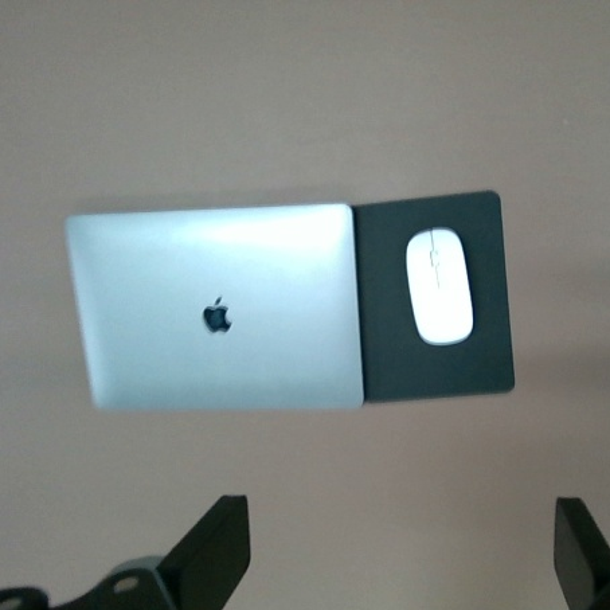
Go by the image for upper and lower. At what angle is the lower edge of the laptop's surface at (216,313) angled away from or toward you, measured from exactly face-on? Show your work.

Normal (right, down, forward): [-0.30, 0.15, -0.94]
Result: away from me by 11°

